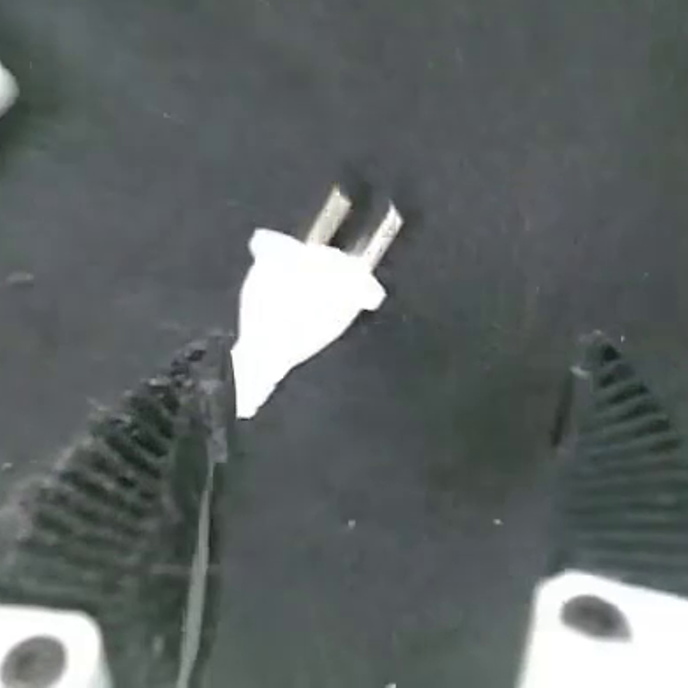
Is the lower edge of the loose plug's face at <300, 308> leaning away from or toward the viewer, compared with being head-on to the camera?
away
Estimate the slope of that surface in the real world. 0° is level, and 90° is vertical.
0°
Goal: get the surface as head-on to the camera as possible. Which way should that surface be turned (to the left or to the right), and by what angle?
turn it 6° left
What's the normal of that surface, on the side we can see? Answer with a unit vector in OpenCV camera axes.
x=0.14, y=0.38, z=-0.91
